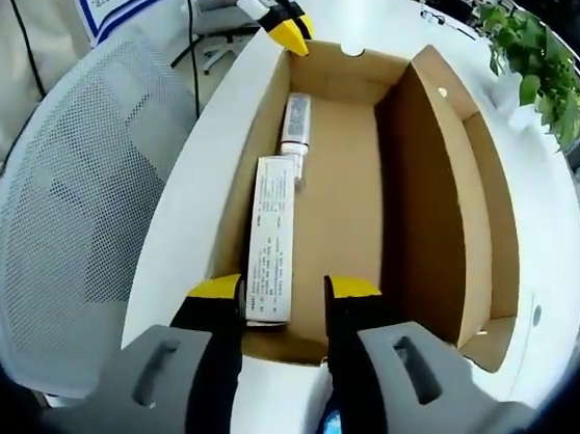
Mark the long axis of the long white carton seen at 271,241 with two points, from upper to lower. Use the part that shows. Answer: 275,156 and 267,325
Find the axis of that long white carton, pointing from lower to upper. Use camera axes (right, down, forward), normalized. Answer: [0.02, -0.94, 0.33]
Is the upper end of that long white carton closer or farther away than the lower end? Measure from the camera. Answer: farther away
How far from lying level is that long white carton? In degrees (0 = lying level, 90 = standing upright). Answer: 0°
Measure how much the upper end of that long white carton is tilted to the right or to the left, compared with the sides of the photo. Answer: right by 3°
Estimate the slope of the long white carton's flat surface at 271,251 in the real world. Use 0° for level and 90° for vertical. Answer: 1°
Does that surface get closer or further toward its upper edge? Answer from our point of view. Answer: further
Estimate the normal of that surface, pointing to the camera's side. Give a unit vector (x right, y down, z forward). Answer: [0.03, -0.33, -0.94]
